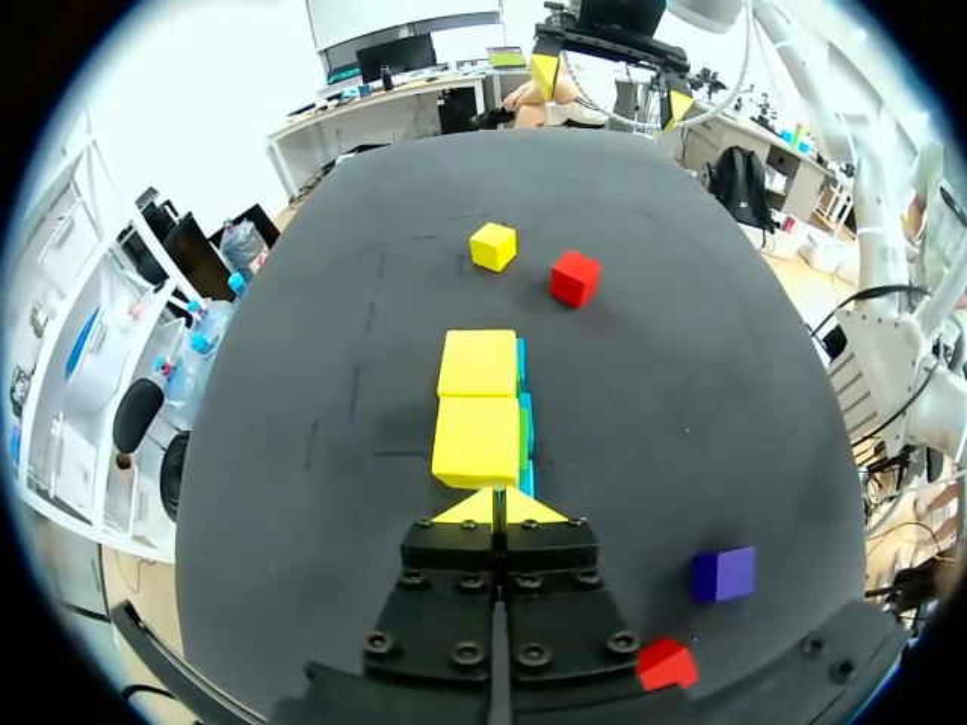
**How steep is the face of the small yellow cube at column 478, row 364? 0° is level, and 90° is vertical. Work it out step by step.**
Normal (right, down, forward): x=-0.10, y=-0.53, z=-0.84
Up: x=-0.10, y=-0.53, z=-0.84
Result: 0°

